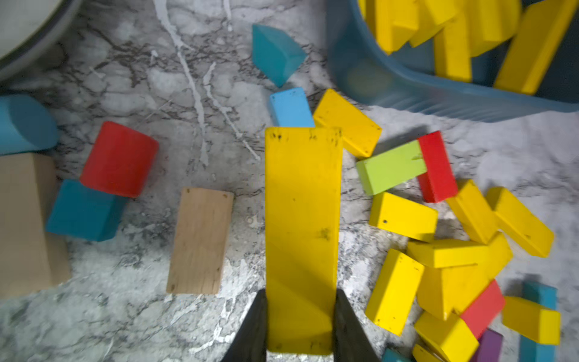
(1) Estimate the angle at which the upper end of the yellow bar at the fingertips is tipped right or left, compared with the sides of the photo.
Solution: 3 degrees right.
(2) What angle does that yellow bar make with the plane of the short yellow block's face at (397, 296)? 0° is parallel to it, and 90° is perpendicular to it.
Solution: 11 degrees.
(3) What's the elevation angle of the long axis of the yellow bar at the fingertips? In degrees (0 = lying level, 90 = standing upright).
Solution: 11 degrees.
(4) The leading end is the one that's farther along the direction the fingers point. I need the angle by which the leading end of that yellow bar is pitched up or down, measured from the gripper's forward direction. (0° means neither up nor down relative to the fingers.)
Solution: 71 degrees up.
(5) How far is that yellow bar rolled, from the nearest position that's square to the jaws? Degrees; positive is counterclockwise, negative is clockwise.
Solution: -3
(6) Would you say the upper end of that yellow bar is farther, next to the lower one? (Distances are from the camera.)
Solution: No.
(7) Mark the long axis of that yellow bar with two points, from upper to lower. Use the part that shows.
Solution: (308, 127) and (298, 353)
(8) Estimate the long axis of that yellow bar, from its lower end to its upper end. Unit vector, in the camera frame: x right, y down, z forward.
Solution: (0.04, -0.99, -0.12)
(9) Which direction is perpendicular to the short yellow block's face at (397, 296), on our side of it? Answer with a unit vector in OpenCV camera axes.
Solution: (0.19, -0.07, -0.98)
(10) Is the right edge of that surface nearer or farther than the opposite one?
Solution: Farther.
